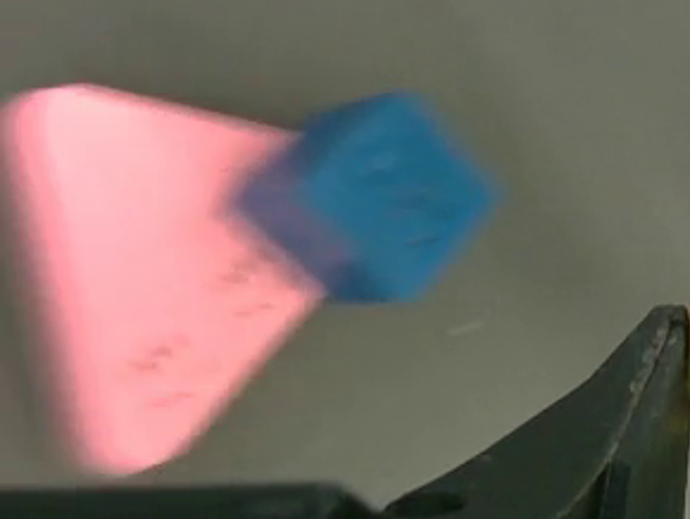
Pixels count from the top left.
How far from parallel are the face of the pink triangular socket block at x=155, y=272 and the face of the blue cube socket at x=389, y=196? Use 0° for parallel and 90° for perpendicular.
2°

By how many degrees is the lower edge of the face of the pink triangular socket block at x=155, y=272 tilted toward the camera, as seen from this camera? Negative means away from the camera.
1

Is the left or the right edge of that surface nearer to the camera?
Left

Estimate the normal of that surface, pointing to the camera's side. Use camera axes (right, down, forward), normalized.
[0.47, -0.03, -0.88]

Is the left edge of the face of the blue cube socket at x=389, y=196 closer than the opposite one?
Yes

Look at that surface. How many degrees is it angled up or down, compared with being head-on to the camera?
5° up

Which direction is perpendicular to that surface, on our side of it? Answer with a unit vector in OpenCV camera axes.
[0.44, -0.03, -0.90]

